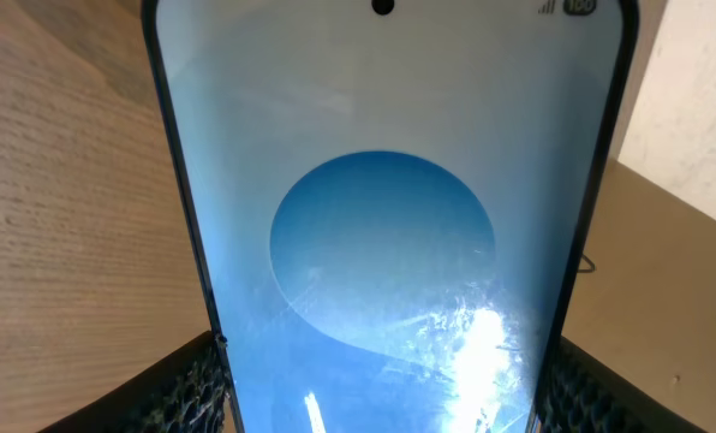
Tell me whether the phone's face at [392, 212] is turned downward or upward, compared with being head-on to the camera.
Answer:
Down
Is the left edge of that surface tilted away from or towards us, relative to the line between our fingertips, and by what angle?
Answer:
Away by 2 degrees
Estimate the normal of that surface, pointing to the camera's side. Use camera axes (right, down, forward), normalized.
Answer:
(-0.11, 0.39, -0.92)
